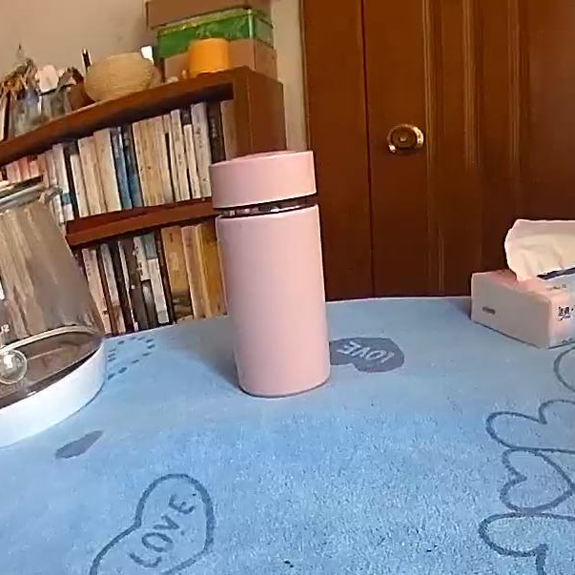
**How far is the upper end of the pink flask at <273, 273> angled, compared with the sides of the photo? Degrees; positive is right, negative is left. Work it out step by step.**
Ends: upper <261, 152>; lower <287, 397>
Result: -6

